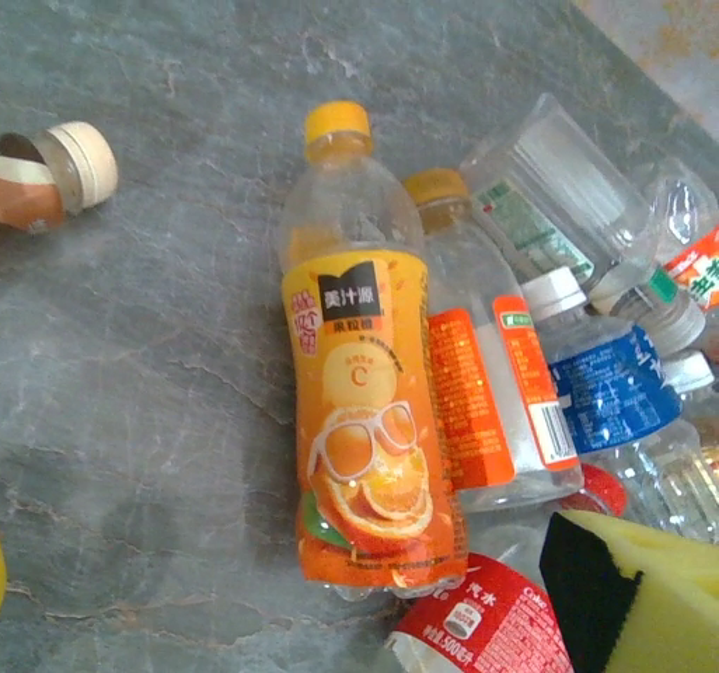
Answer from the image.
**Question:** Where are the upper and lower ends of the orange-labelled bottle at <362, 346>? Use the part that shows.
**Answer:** <336, 102> and <388, 597>

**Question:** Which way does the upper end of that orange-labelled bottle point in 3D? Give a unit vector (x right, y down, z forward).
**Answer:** (-0.10, -0.96, 0.25)

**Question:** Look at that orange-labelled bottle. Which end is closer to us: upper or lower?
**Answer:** Lower.

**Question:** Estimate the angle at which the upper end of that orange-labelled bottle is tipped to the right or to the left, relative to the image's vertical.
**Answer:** 6° left.

